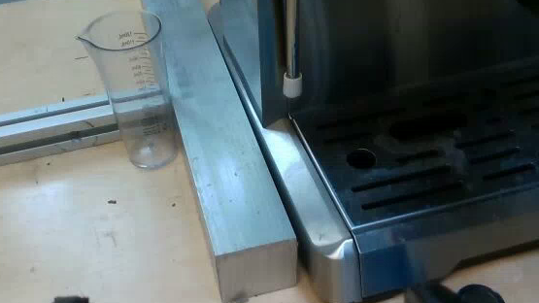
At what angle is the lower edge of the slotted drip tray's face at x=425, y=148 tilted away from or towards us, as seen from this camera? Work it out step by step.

Normal (right, down, forward): [-0.01, -0.74, -0.68]
Result: towards us by 48°

